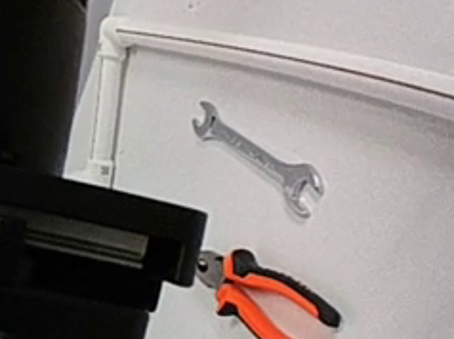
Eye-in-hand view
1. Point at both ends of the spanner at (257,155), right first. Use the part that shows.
(320,198) and (193,115)
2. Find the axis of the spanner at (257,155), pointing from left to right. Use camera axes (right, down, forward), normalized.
[0.55, 0.37, -0.75]
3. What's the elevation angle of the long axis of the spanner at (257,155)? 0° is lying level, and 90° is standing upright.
0 deg
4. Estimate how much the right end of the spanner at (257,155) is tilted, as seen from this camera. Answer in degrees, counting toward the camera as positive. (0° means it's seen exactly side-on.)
48
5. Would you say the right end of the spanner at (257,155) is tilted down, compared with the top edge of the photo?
yep
